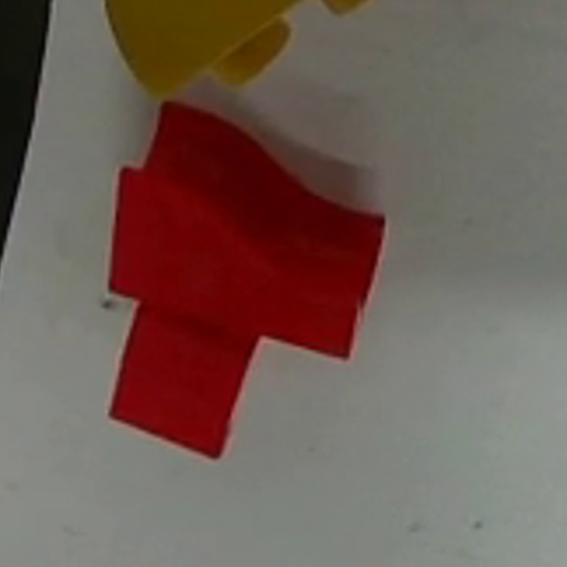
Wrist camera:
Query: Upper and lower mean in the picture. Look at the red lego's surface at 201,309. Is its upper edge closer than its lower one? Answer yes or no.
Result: yes
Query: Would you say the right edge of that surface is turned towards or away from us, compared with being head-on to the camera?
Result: towards
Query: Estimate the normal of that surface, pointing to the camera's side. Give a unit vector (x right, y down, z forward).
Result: (-0.26, 0.65, -0.71)
